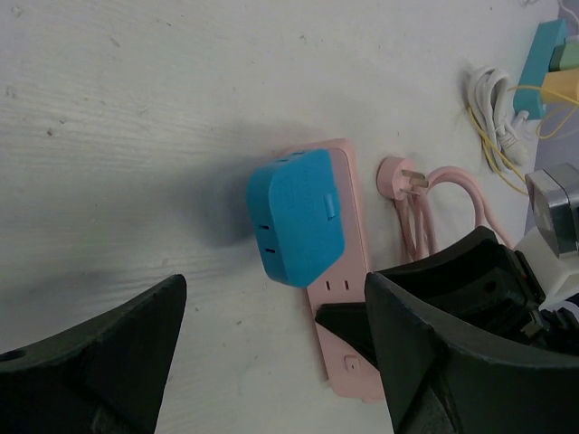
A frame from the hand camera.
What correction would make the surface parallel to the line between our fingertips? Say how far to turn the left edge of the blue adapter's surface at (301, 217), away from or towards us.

turn it away from us by 47 degrees

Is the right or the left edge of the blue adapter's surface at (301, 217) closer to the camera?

left

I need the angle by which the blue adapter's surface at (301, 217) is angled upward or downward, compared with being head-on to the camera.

down by 4 degrees

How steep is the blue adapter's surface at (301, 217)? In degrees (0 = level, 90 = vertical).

7 degrees

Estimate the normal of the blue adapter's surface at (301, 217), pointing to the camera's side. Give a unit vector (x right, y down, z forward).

(0.73, 0.05, -0.68)

